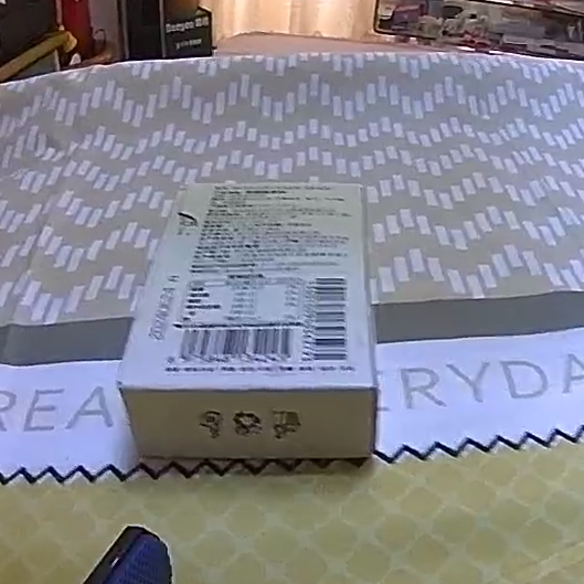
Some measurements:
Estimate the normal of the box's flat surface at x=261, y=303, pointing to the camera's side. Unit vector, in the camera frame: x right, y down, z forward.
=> [-0.05, -0.79, -0.61]
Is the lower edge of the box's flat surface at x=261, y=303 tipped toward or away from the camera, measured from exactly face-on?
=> toward the camera
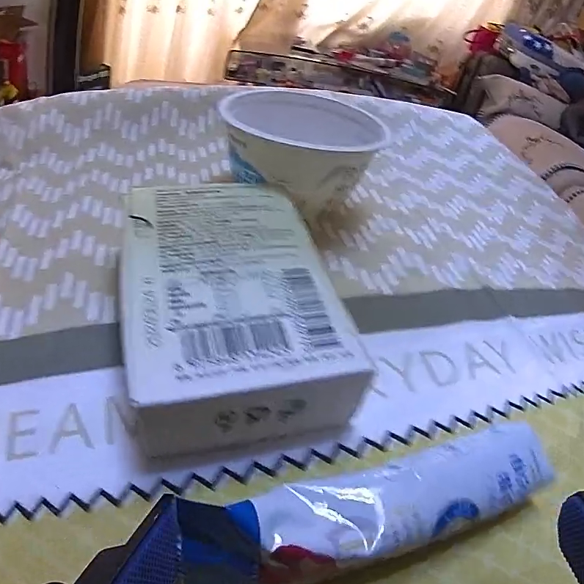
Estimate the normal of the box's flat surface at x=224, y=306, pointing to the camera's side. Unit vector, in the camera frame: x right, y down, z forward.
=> [0.14, -0.73, -0.67]
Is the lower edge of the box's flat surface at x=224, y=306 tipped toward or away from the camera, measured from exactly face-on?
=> toward the camera
